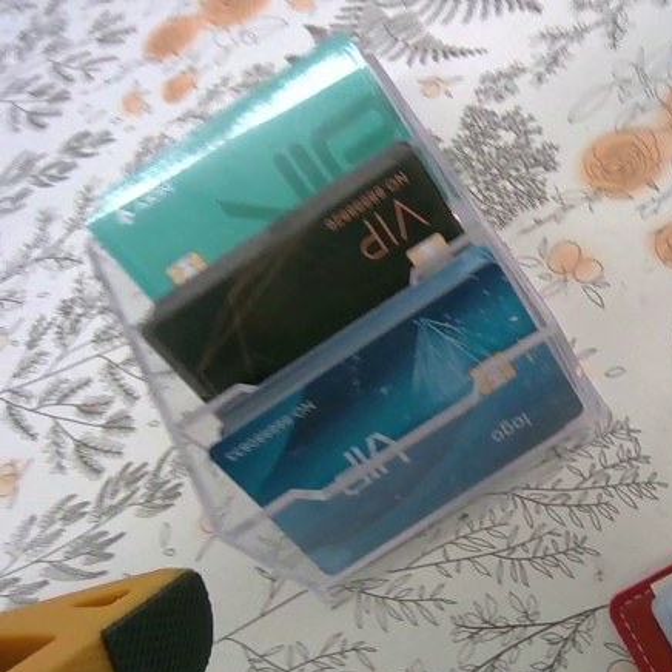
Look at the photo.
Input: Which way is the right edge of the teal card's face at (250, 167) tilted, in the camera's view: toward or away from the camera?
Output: Toward
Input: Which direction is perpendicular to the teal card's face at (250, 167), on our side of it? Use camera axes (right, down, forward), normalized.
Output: (-0.11, 0.19, -0.98)
